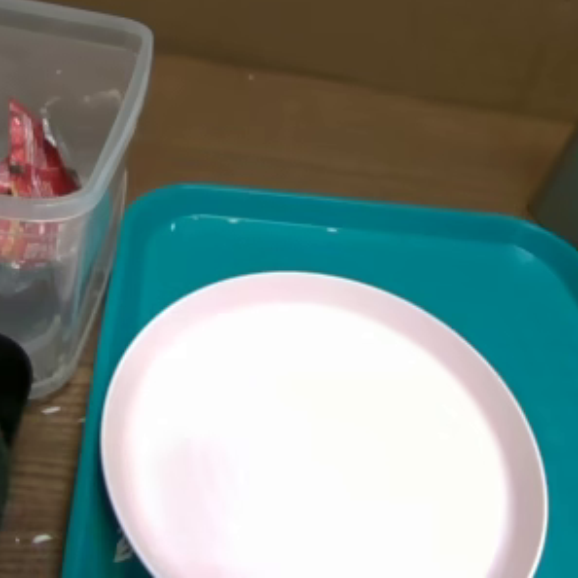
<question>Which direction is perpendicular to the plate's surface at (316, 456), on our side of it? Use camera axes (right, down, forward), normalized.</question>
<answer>[0.19, -0.72, -0.67]</answer>
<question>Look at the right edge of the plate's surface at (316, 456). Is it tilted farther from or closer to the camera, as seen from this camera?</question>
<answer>farther</answer>
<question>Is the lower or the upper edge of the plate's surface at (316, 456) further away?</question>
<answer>upper</answer>
